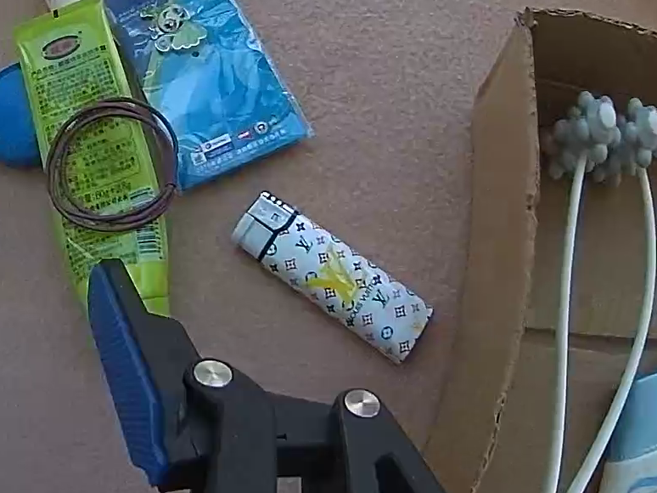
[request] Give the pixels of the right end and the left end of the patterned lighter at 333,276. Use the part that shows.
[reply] 416,343 and 246,211
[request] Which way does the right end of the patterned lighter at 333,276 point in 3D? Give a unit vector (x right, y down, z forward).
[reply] [0.82, 0.58, -0.03]
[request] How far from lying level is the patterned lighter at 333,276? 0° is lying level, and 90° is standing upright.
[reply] 0°
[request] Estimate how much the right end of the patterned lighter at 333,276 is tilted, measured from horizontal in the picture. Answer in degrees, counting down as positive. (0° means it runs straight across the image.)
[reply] 38
